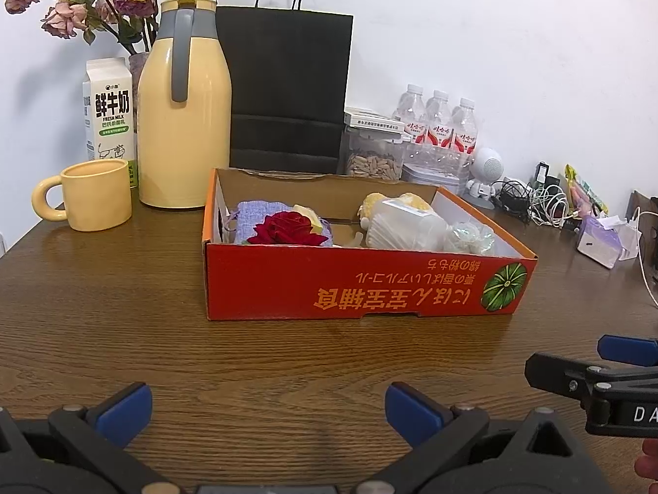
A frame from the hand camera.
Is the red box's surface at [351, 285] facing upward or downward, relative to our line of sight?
downward
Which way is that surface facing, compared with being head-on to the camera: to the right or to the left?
to the right
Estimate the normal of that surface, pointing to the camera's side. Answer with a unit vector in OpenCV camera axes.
[0.24, 0.49, -0.84]
